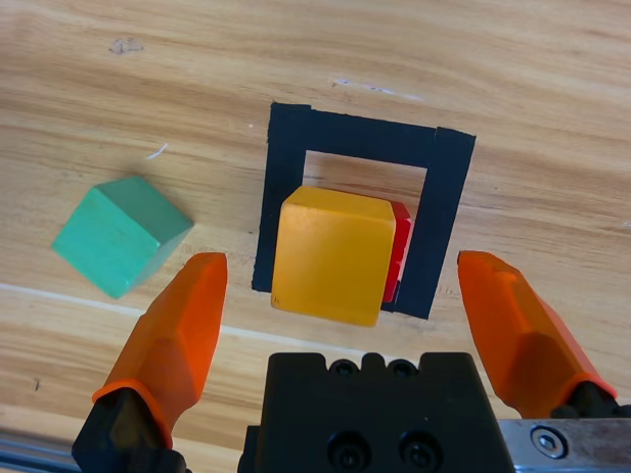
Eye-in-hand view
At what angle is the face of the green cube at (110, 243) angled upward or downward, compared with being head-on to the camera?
down by 19°

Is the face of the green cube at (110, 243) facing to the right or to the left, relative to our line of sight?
left

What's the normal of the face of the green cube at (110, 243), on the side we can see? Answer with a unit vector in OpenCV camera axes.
x=-0.10, y=0.26, z=-0.96

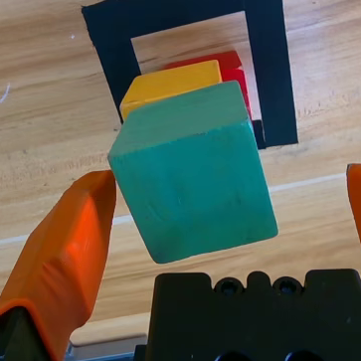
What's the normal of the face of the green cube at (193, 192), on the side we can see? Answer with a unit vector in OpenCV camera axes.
x=-0.04, y=0.48, z=-0.88

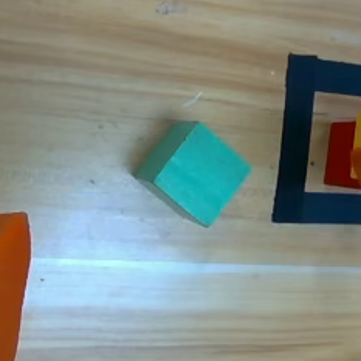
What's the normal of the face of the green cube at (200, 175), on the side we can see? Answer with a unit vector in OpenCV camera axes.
x=0.33, y=0.07, z=-0.94

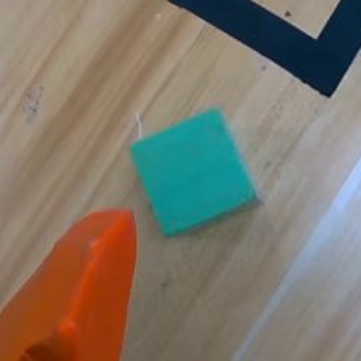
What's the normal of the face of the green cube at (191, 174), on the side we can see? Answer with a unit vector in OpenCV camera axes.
x=-0.20, y=-0.11, z=-0.97

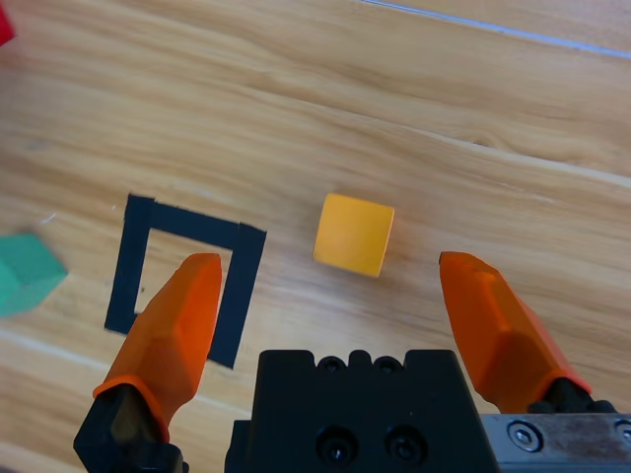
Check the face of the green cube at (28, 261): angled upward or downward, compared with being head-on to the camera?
up

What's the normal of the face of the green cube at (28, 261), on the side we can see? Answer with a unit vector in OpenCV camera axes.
x=0.76, y=-0.63, z=-0.16

